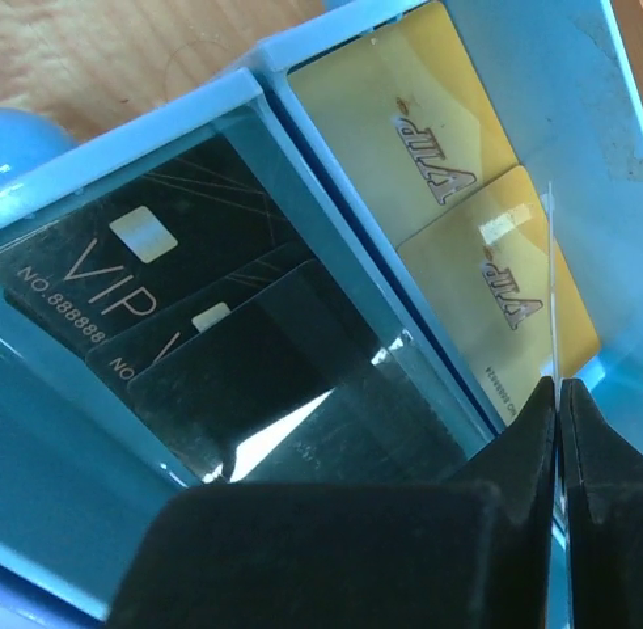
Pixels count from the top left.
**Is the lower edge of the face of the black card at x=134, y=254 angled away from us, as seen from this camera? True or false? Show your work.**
Normal (right, down, forward): (0.24, 0.27, -0.93)
Result: True

